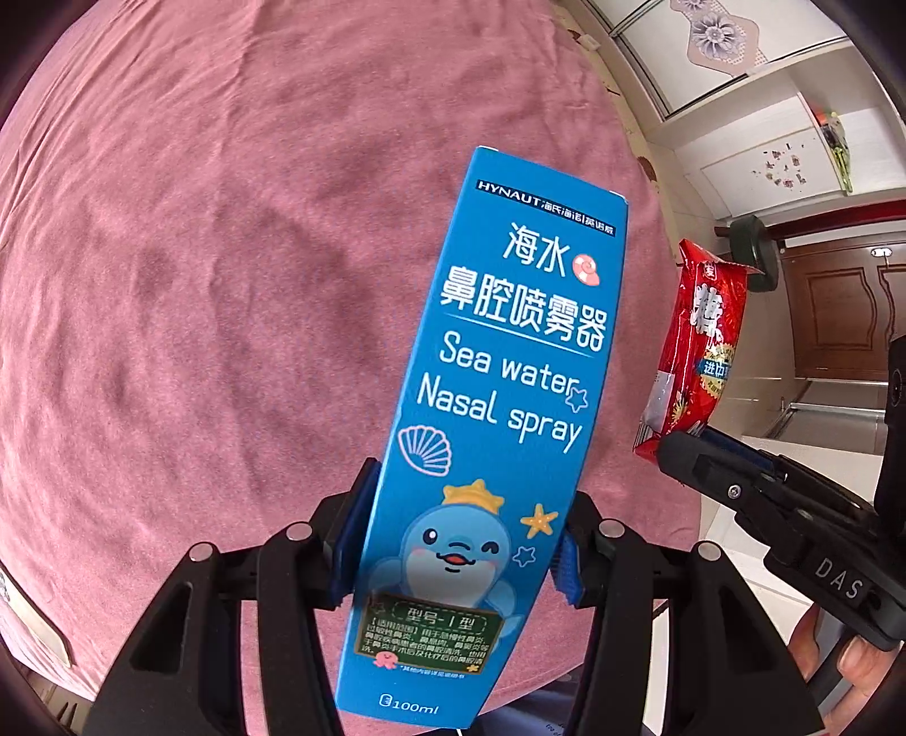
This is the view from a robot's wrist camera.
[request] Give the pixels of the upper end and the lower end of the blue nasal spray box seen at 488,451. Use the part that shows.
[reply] 559,161 and 391,727
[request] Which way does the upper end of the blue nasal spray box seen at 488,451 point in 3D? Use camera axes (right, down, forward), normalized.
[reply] x=0.27, y=-0.96, z=0.08
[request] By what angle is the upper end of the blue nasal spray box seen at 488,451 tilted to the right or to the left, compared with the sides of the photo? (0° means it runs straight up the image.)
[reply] Right by 17 deg
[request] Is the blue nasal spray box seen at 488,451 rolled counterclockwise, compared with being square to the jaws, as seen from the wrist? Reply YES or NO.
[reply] NO
